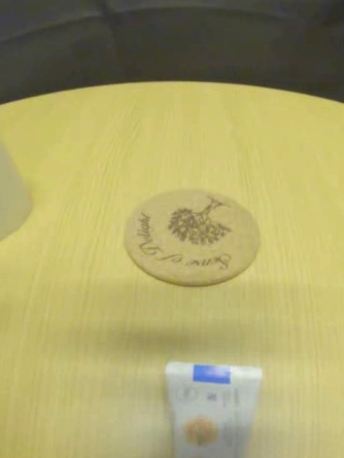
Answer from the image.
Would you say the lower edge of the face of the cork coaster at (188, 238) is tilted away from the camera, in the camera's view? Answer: nope
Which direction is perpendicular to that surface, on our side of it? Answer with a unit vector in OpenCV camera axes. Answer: [-0.02, -0.69, -0.73]
